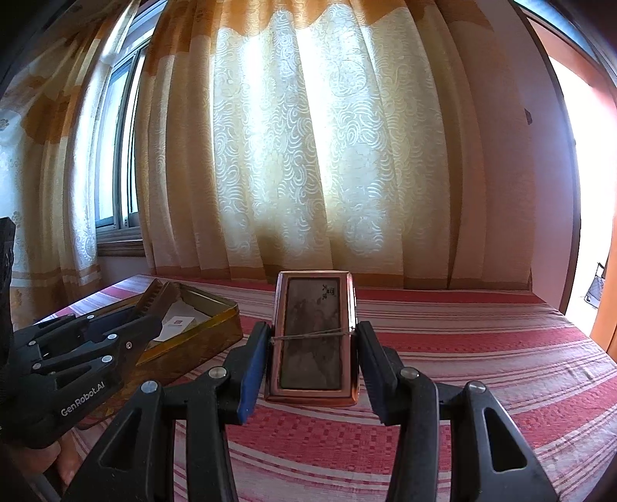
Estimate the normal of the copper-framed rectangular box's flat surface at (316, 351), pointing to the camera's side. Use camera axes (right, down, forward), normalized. x=-0.07, y=-0.66, z=-0.75
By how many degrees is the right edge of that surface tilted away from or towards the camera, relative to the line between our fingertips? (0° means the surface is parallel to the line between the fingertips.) 3° towards
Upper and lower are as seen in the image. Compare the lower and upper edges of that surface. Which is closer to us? Lower
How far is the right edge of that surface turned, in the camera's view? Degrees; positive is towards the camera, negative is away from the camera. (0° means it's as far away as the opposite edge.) 2
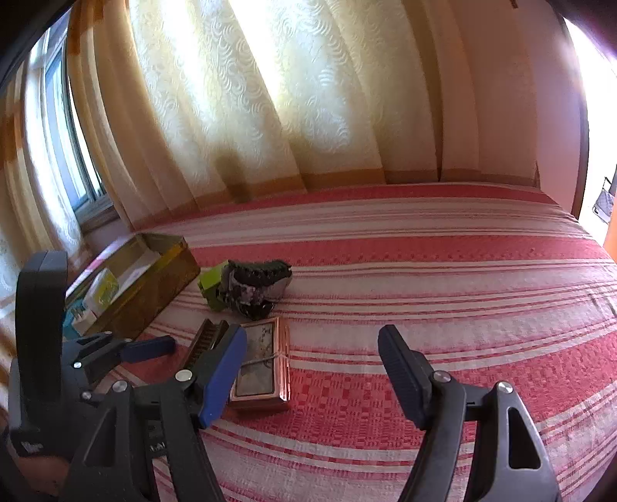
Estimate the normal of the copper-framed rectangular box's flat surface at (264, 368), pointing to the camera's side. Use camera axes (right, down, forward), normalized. x=-0.22, y=-0.81, z=-0.55
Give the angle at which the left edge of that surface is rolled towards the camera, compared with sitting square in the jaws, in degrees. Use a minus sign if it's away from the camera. -12
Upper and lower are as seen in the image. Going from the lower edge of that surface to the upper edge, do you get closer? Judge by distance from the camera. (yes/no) No
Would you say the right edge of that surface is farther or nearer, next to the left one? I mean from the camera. Nearer
